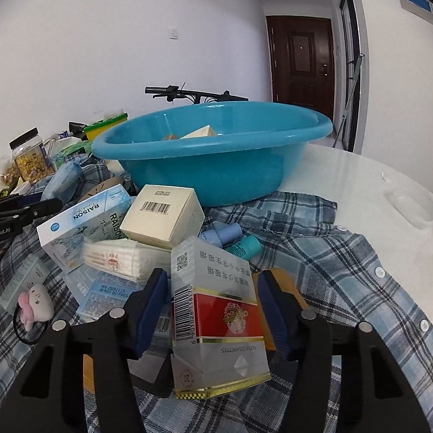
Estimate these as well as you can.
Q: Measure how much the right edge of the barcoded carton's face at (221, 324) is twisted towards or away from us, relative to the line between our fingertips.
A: 40° away
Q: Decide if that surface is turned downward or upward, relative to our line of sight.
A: up
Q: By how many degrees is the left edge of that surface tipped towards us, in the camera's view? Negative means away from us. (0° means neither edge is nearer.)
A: 44
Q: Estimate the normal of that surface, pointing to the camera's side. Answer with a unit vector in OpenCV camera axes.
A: [0.66, -0.54, -0.52]
